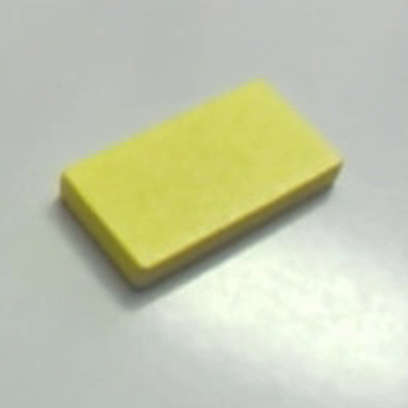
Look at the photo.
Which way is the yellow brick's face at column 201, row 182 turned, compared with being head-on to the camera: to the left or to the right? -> Right.
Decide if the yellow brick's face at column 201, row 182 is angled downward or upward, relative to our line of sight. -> Up.
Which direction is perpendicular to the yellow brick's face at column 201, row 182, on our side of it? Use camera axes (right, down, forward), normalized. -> x=0.21, y=-0.60, z=-0.78
